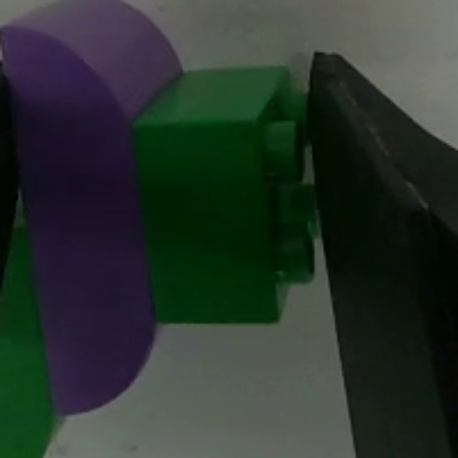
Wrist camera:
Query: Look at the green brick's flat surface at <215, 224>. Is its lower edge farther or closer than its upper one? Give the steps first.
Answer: Normal (right, down, forward): x=-0.17, y=0.42, z=-0.89
Result: Farther
